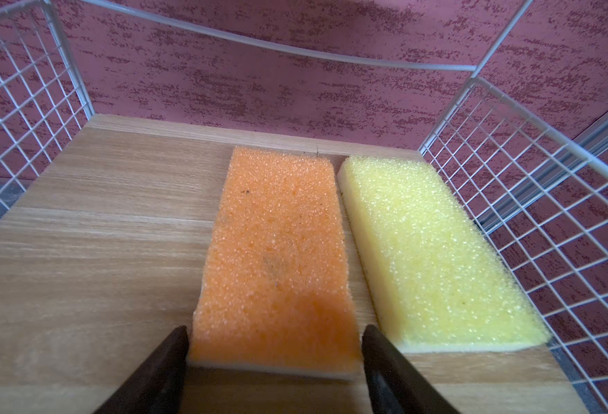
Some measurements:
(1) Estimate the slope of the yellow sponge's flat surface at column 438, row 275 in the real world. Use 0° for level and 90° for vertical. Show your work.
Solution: Normal (right, down, forward): (0.16, -0.61, -0.77)
Up: (0.22, -0.64, -0.74)
Result: 4 degrees
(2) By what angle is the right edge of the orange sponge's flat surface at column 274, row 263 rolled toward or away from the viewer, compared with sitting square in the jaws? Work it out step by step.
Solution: Normal (right, down, forward): (0.21, -0.65, -0.73)
Line between the fingertips: (0.99, 0.00, 0.14)
Result: 6 degrees away
